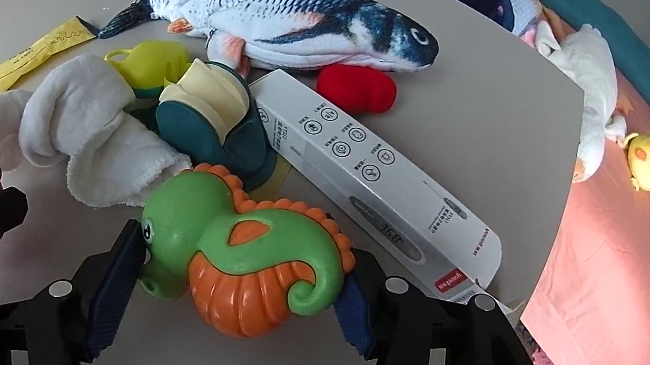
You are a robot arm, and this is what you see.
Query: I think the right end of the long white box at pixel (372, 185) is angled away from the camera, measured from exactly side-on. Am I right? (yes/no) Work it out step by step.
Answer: Ends: right (483, 291); left (250, 84)
Axis, left to right (right, down, forward): (0.72, 0.65, -0.23)
Result: No
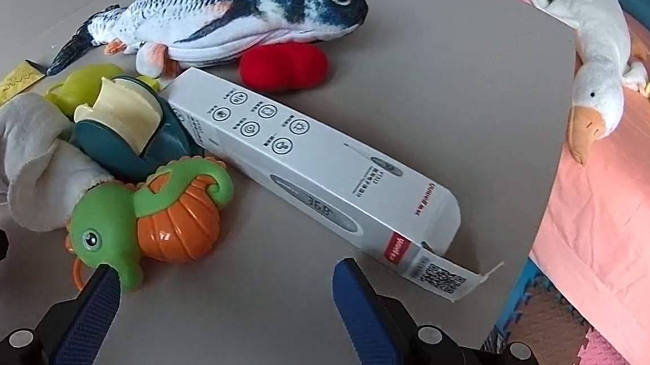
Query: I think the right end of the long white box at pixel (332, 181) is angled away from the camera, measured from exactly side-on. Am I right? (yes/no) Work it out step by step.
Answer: Ends: right (487, 288); left (169, 83)
Axis, left to right (right, down, forward): (0.81, 0.52, -0.27)
Result: No
